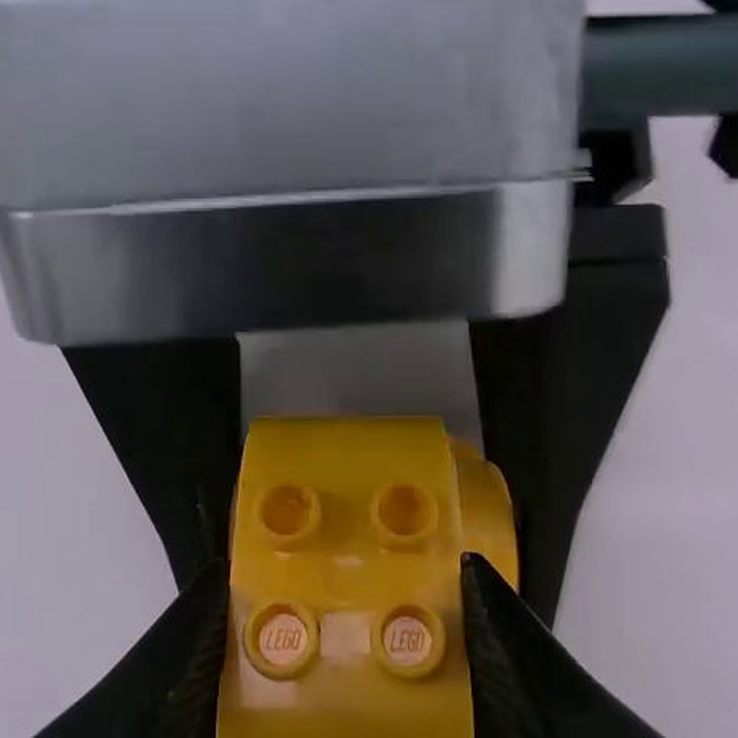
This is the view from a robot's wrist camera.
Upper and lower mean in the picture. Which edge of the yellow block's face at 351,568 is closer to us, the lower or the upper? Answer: lower
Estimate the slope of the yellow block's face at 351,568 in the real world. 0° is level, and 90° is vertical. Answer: 1°
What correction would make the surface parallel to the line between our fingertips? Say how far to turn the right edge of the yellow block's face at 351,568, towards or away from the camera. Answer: 0°
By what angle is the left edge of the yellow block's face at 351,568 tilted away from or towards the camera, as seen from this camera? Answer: 0°
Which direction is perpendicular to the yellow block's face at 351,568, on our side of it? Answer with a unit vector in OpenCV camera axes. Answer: x=0.02, y=-0.54, z=-0.84
